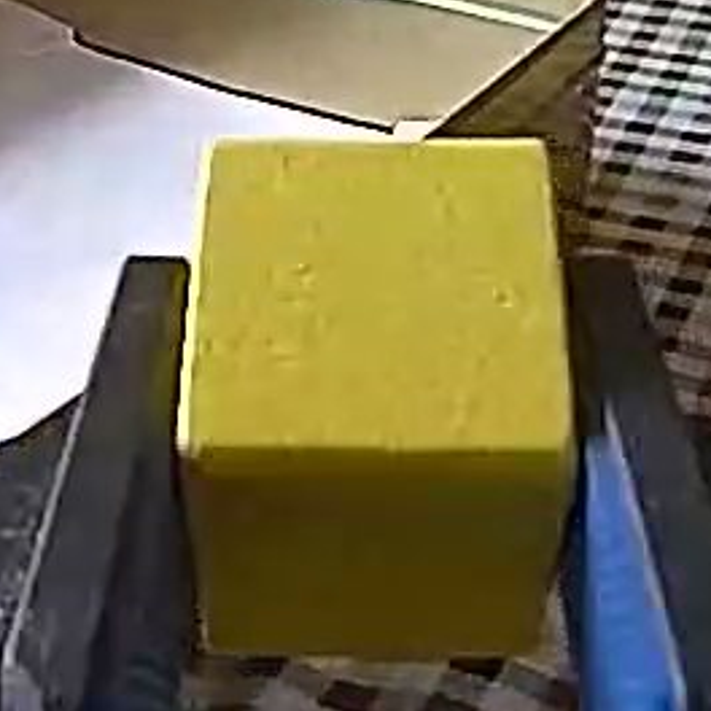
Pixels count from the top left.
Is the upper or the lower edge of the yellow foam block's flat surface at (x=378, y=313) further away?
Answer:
The upper edge.
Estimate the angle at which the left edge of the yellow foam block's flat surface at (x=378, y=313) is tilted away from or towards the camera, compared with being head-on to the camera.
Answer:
1 degree away from the camera.
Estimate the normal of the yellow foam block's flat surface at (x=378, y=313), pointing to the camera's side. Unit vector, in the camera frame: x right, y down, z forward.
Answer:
x=-0.02, y=-0.54, z=-0.84
